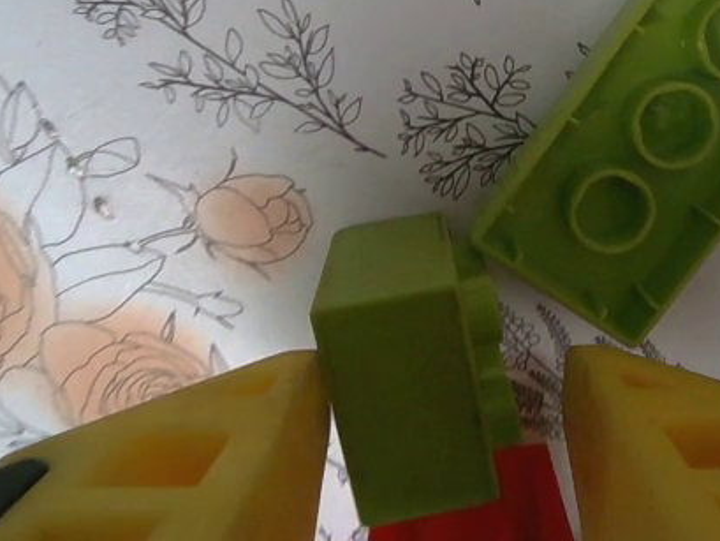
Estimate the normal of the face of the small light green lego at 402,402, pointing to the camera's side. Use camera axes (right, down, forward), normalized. (-0.08, 0.43, -0.90)
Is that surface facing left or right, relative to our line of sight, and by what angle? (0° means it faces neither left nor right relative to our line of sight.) 1 deg left.
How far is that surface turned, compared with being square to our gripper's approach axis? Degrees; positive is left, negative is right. -1
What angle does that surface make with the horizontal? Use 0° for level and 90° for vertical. 4 deg.
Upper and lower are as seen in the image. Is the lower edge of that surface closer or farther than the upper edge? Farther.
